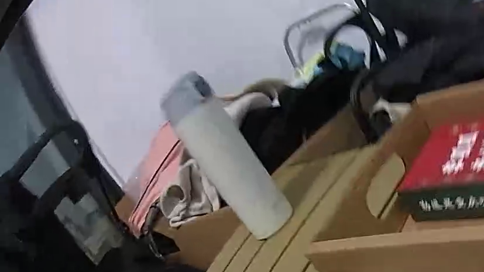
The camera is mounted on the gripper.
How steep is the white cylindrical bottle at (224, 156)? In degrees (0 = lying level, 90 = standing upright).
88 deg
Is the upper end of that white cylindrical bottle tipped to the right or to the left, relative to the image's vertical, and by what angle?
35 deg left
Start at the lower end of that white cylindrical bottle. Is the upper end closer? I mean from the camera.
yes
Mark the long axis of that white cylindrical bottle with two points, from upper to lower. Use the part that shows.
(175, 82) and (279, 229)
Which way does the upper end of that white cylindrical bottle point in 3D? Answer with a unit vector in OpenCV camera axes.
x=-0.58, y=-0.80, z=-0.14
